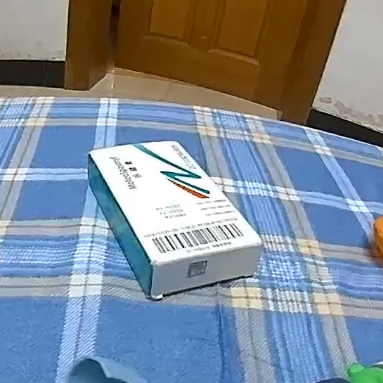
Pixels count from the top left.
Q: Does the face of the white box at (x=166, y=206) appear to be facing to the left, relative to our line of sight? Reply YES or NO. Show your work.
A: Normal (right, down, forward): (0.14, -0.82, -0.55)
Result: NO
